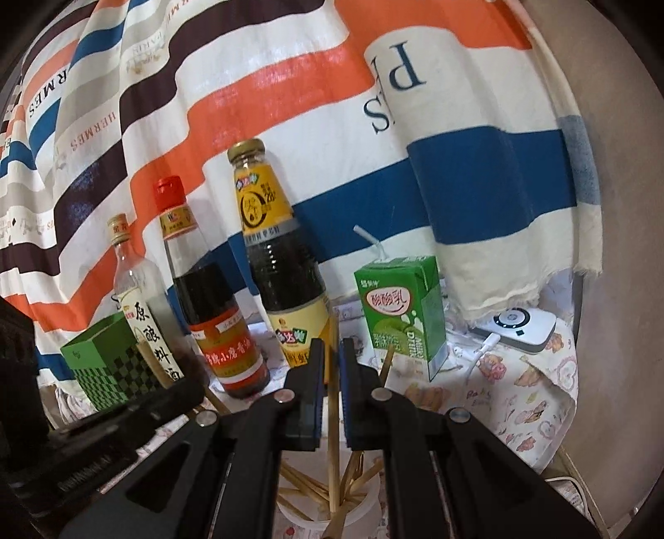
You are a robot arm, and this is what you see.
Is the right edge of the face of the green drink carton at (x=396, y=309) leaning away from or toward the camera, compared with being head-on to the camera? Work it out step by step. Normal (right, down, forward): x=-0.69, y=0.35, z=-0.63
Result: Toward.
